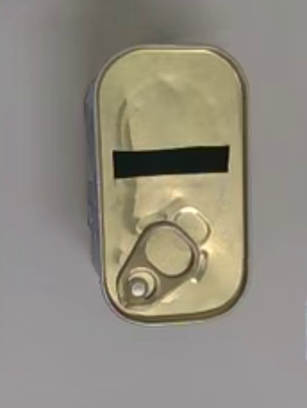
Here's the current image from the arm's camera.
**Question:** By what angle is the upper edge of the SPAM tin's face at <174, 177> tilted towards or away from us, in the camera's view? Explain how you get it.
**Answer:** Normal (right, down, forward): (0.21, 0.09, -0.97)
Result: 3 degrees towards.

